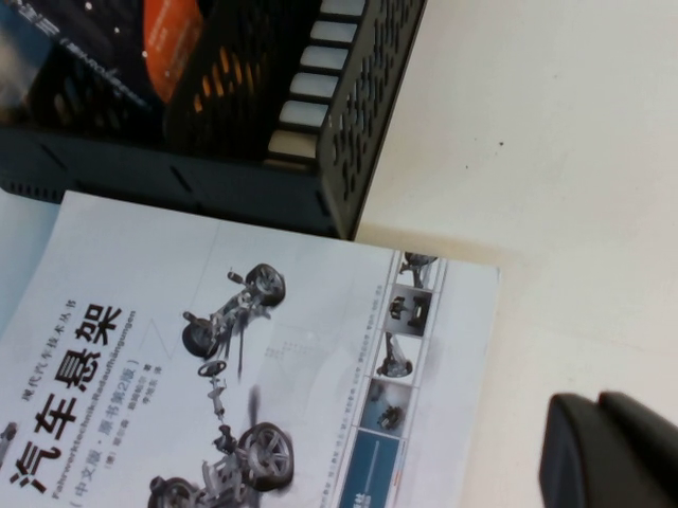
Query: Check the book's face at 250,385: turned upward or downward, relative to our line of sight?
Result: up
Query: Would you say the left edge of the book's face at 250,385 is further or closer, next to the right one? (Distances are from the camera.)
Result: further
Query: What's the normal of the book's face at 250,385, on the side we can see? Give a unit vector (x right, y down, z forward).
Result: (-0.15, -0.42, -0.89)
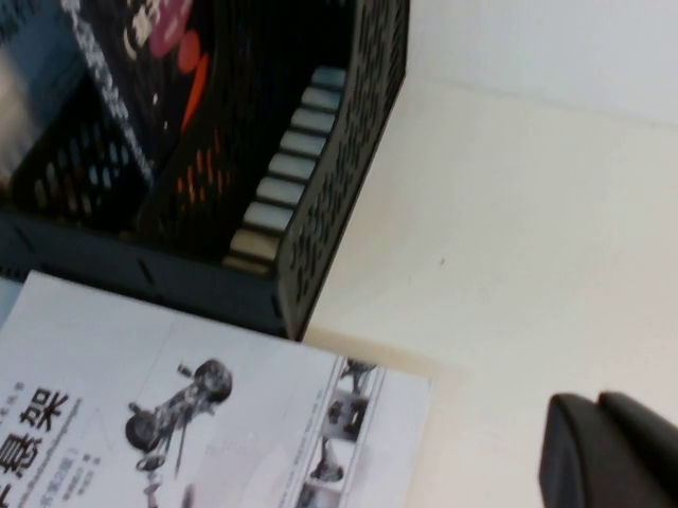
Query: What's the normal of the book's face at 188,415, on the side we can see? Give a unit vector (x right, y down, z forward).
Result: (-0.05, -0.53, -0.85)
